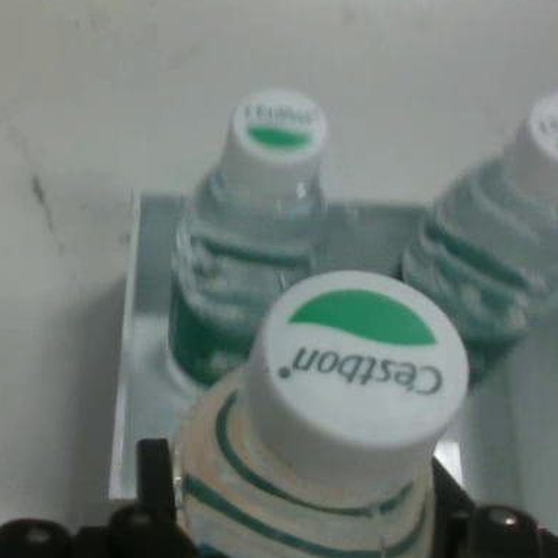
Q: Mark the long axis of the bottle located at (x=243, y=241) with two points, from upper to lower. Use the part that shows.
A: (x=301, y=93) and (x=189, y=381)
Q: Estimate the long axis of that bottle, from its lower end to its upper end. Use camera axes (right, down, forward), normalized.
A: x=0.29, y=-0.64, z=-0.71
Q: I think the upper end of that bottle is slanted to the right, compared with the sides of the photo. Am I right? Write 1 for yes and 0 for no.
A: 1
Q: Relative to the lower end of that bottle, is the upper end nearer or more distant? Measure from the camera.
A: nearer
